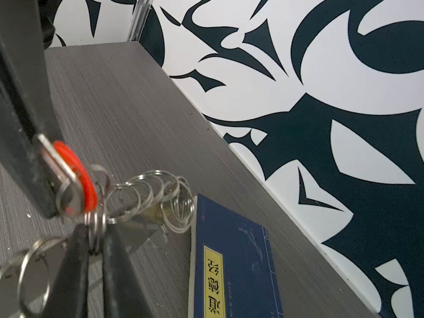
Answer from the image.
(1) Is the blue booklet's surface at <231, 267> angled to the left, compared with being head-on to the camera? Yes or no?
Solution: no
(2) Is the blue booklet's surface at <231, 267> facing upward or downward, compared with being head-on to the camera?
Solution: up
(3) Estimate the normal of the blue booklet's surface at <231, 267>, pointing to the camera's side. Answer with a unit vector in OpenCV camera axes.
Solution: x=0.52, y=-0.56, z=-0.64
